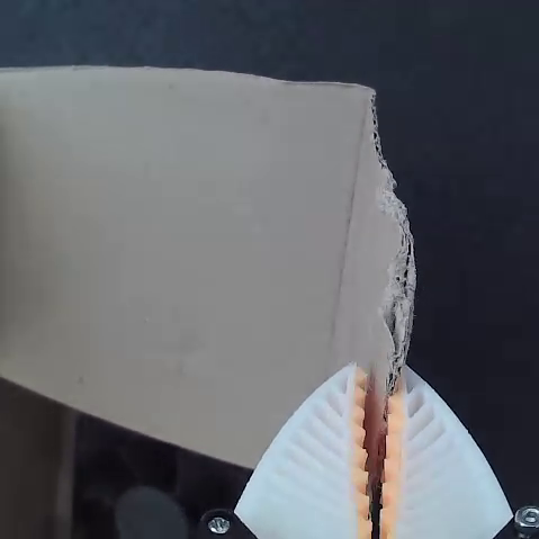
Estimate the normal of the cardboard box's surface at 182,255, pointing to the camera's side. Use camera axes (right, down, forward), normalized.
x=-0.32, y=0.00, z=-0.95
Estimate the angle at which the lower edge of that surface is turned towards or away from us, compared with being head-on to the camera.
1 degree towards.
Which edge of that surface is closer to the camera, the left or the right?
Right.
